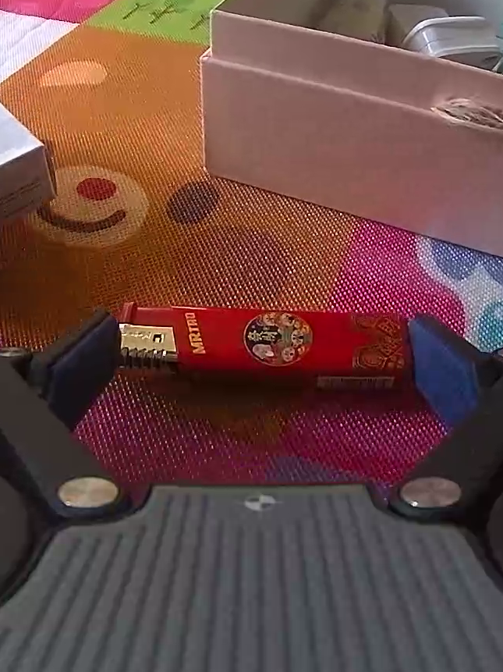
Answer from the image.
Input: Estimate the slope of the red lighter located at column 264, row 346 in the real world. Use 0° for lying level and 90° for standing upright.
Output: 1°.
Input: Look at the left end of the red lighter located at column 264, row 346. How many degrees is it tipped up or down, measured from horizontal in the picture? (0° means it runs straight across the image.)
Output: Up by 6°.
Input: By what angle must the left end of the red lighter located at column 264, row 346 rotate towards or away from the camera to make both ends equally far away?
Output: Turn it towards the camera by 2°.
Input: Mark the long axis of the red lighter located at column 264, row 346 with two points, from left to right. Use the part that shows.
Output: column 117, row 328 and column 412, row 357
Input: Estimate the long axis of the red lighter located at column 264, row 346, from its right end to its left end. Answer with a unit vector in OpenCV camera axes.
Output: x=-0.99, y=-0.10, z=0.06
